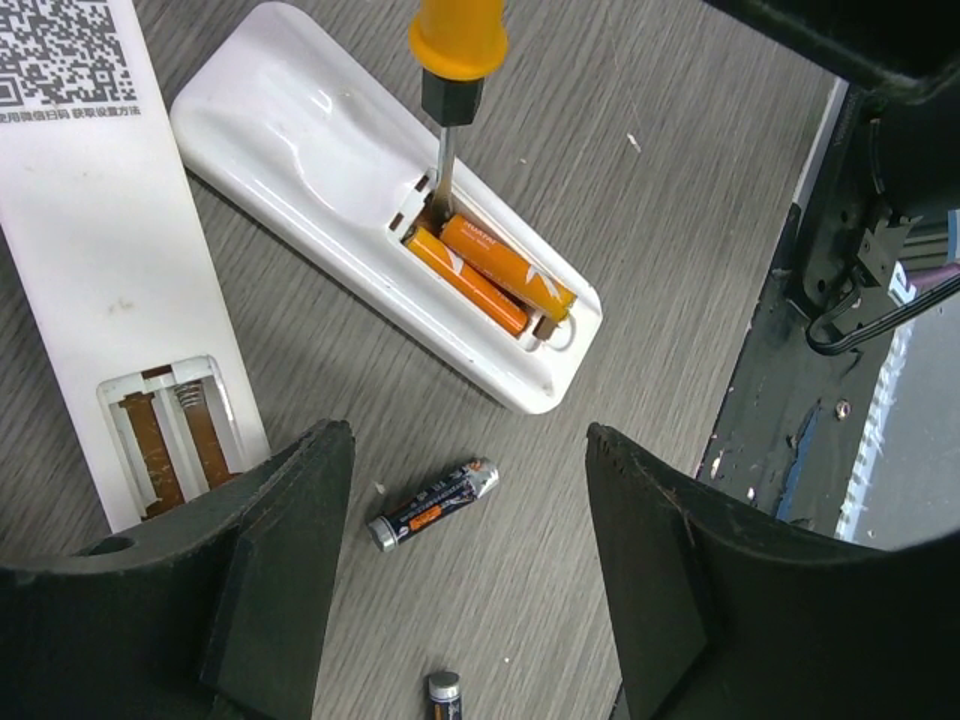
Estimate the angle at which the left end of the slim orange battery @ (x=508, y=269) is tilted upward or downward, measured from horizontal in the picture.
up by 35°
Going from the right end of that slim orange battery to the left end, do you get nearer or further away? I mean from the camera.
nearer
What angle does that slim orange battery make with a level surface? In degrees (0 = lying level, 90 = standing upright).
12°
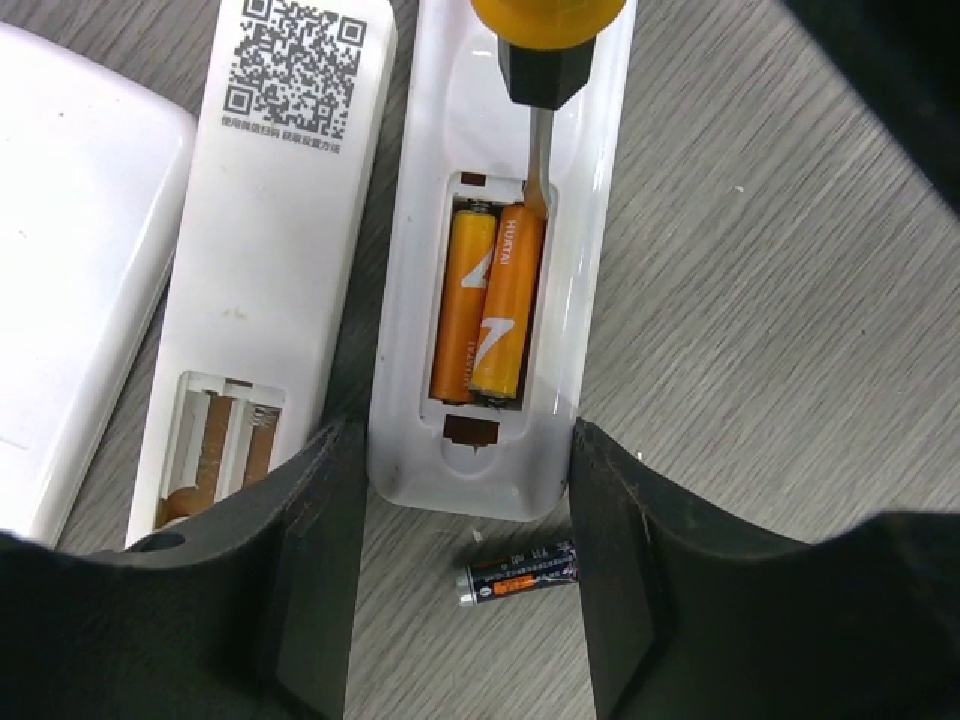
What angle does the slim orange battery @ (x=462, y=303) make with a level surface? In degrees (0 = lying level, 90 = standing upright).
2°
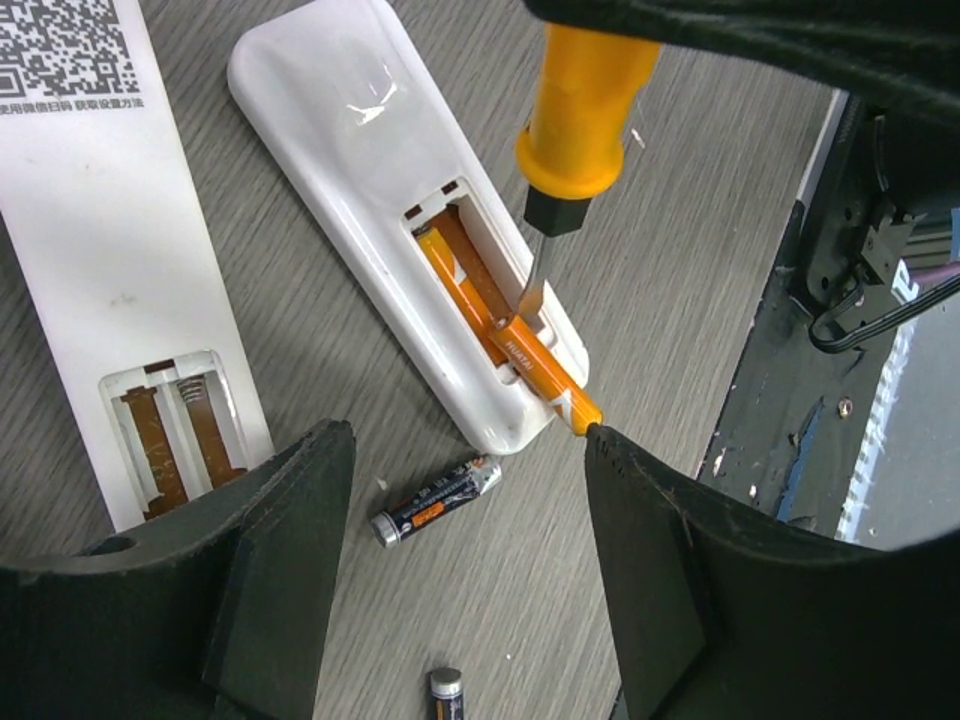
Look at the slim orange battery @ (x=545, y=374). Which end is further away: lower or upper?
lower
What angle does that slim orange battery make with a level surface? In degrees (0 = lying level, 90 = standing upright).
4°
